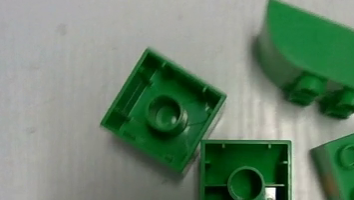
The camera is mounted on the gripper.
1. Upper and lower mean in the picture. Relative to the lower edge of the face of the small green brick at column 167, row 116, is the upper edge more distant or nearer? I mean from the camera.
more distant
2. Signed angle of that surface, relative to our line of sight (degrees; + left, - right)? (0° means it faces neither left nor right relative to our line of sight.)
5
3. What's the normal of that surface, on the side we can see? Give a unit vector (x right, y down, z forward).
(-0.06, -0.26, -0.96)
